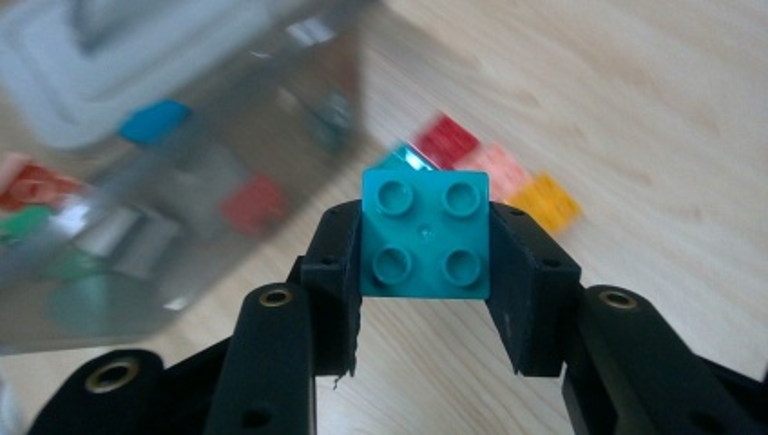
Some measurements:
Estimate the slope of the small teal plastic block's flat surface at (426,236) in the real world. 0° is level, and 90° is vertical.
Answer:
17 degrees.
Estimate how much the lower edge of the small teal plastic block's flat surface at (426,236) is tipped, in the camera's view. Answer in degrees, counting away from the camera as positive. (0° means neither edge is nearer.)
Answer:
-1
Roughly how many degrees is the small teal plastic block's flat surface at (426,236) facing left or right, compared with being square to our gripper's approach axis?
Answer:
Left by 1 degree.
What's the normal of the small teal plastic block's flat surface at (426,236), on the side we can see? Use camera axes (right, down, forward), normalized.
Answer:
[-0.01, -0.07, -1.00]
